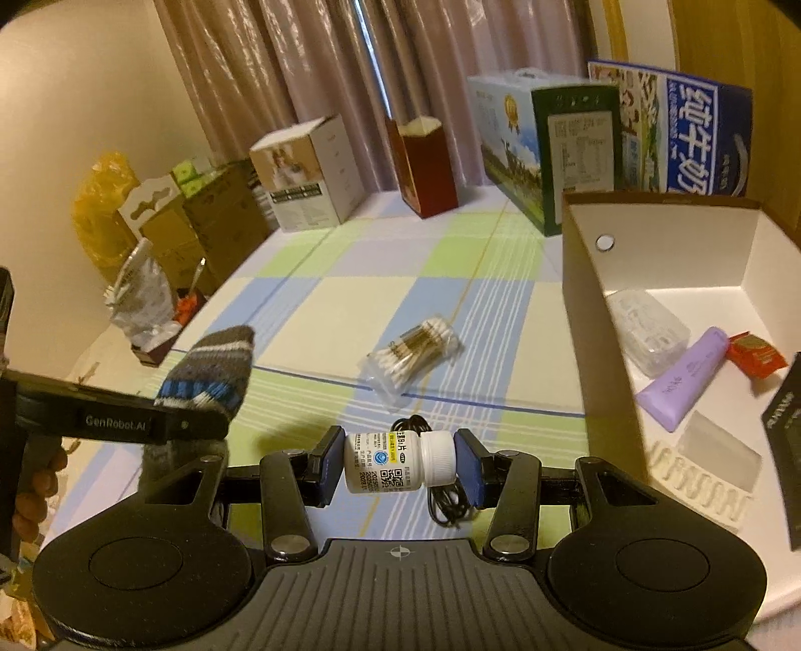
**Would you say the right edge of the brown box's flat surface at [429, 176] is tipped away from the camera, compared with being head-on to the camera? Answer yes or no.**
yes

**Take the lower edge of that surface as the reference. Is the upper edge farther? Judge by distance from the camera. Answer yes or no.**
no

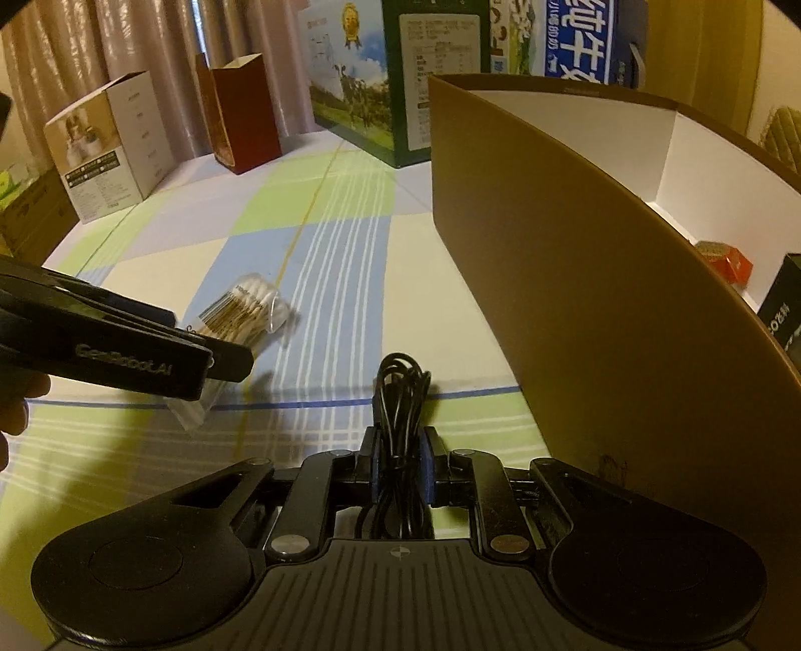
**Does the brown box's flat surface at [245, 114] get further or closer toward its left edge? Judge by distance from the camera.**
closer

